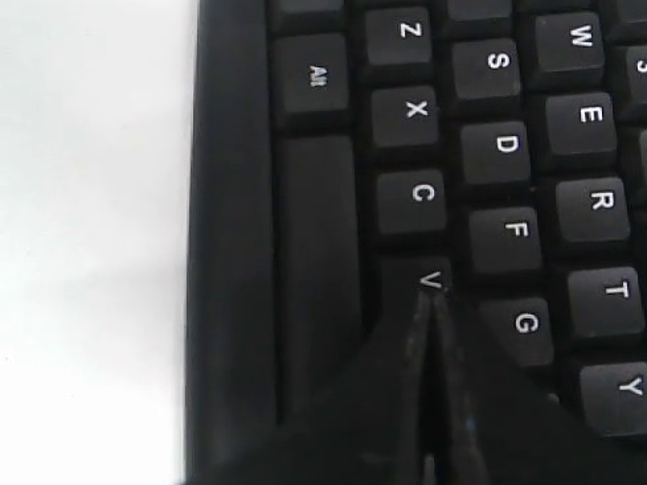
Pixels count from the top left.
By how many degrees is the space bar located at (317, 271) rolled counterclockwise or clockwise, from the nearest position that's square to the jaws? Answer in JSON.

{"direction": "counterclockwise", "degrees": 6}

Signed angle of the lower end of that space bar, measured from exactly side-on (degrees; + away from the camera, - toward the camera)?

-6

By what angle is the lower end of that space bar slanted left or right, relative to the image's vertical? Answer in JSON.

{"direction": "right", "degrees": 2}

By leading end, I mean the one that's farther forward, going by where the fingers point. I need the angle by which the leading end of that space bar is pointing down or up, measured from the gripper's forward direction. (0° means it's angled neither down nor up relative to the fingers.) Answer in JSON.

{"direction": "up", "degrees": 57}

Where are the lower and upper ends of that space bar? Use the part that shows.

(320, 413) and (312, 136)

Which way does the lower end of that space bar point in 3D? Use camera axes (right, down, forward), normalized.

x=0.04, y=0.99, z=-0.14

